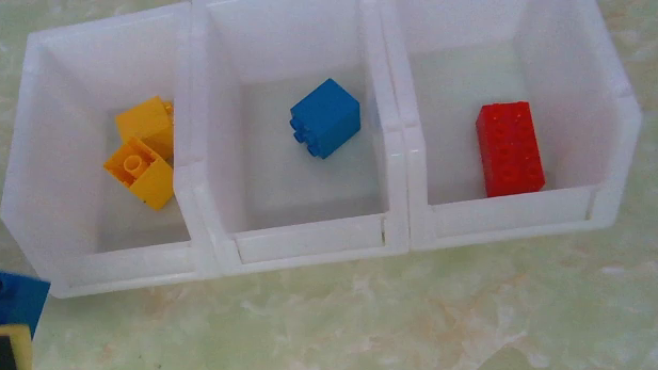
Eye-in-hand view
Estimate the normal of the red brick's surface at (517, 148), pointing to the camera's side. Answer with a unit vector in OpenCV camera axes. x=-0.20, y=-0.43, z=-0.88
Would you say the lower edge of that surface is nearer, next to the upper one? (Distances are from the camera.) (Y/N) Y
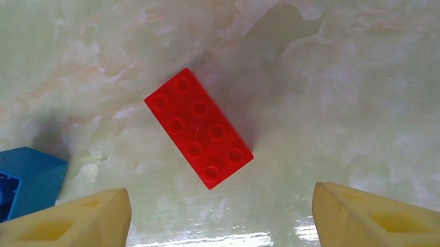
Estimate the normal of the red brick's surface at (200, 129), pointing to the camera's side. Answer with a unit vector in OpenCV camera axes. x=-0.03, y=0.05, z=-1.00
